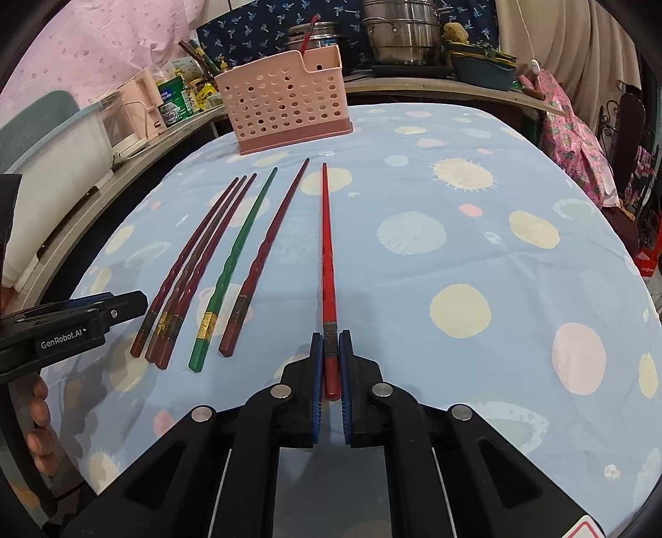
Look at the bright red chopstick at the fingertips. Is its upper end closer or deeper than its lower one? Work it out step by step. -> Ends: upper [324, 162]; lower [332, 401]
Axis, lower to upper (right, down, forward): (-0.03, -0.70, 0.72)
Result: Deeper.
